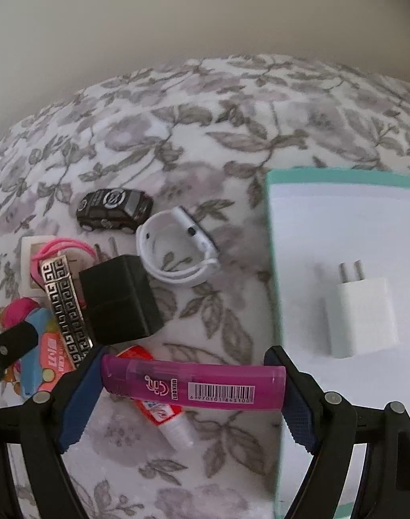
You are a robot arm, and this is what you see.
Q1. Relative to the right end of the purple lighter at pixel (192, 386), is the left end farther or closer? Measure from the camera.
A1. Farther.

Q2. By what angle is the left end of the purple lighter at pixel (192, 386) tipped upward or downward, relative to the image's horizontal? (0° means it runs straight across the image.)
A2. Up by 7 deg.

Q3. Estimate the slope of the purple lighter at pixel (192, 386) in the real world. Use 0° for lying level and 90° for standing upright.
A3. 0 deg.

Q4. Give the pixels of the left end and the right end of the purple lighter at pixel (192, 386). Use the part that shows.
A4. (100, 369) and (285, 392)

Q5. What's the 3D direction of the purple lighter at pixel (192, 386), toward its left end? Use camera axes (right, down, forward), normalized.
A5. x=-0.99, y=-0.02, z=0.16

